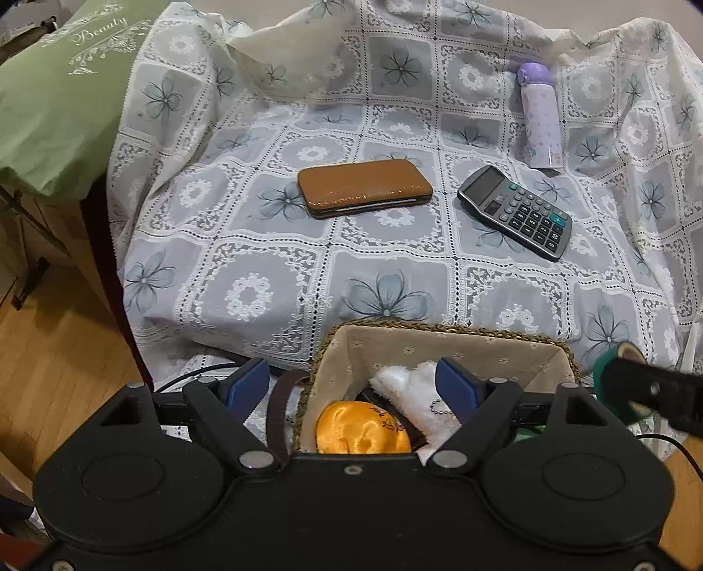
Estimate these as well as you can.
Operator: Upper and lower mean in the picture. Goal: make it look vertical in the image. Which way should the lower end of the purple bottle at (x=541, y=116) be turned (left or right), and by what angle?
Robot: Turn it left by 6 deg
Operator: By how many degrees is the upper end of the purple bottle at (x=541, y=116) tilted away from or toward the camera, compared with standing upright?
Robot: Away from the camera by 26 deg
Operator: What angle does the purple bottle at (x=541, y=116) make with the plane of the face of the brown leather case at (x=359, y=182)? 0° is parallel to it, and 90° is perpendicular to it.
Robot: 55 deg
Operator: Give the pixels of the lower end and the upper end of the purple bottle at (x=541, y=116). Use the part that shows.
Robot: (x=545, y=170) and (x=534, y=62)
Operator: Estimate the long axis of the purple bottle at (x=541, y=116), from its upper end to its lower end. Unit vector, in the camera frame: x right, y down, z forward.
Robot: [0.09, 0.94, 0.33]
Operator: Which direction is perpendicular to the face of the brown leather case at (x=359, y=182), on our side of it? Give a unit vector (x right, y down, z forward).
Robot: [0.07, -0.59, -0.80]
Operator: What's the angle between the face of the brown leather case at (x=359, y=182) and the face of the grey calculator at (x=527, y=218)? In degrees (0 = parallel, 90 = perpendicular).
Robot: 2 deg
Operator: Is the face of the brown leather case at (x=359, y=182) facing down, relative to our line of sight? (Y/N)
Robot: N
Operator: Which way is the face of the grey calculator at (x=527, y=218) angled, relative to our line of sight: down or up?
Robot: Up
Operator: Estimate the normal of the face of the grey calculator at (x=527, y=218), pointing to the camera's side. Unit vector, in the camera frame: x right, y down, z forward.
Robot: [0.06, -0.62, -0.78]
